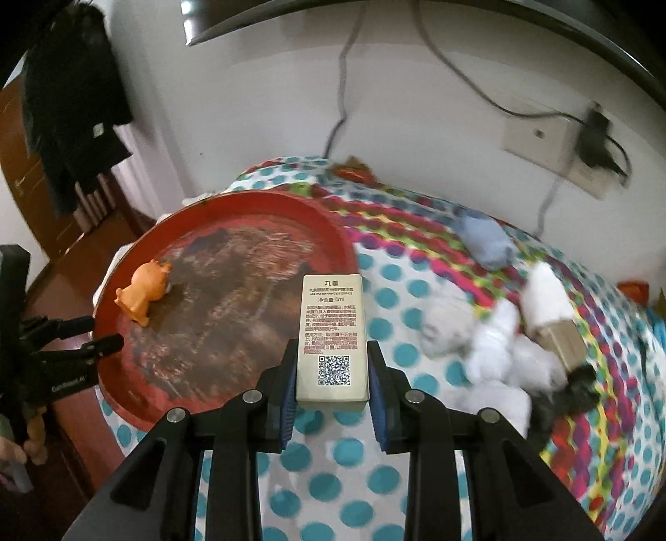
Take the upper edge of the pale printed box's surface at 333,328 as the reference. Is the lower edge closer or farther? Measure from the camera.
Closer
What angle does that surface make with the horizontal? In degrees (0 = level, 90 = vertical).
3 degrees
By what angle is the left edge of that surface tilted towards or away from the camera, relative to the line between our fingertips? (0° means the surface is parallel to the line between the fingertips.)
3 degrees away
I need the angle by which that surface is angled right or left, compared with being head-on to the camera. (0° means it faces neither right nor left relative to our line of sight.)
2 degrees left
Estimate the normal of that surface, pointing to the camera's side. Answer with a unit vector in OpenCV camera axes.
[-0.04, -0.64, -0.77]
